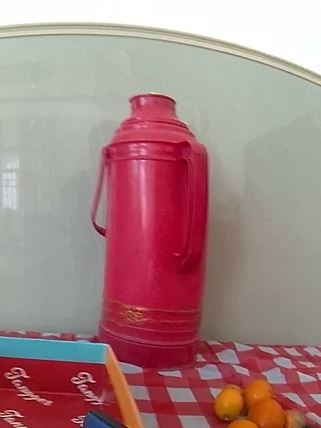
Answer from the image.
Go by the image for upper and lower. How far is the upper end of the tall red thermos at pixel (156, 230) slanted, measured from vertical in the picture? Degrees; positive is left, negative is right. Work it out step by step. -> Ends: upper (151, 94); lower (143, 367)
Result: -2
